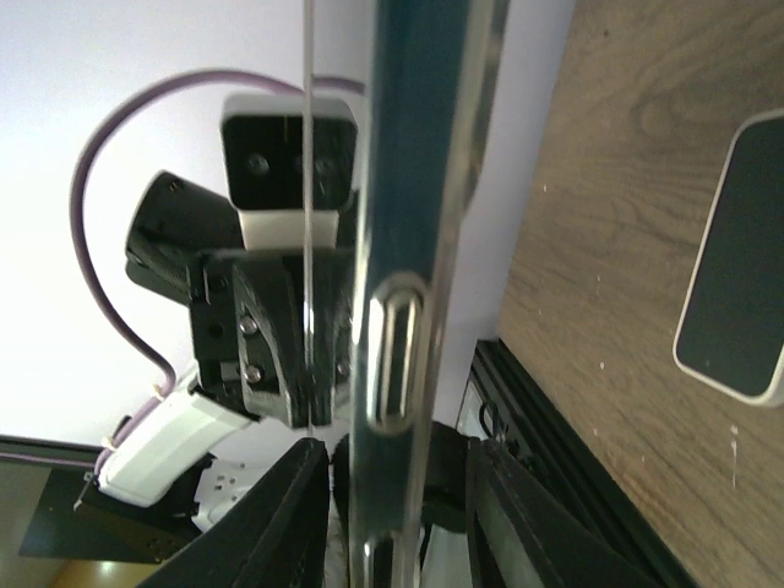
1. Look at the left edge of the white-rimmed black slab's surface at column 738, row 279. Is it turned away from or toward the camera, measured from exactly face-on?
Away.
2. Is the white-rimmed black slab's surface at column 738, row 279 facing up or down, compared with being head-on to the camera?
Up.
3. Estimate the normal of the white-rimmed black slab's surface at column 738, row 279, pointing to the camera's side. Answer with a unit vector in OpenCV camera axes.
x=-0.98, y=-0.16, z=-0.12
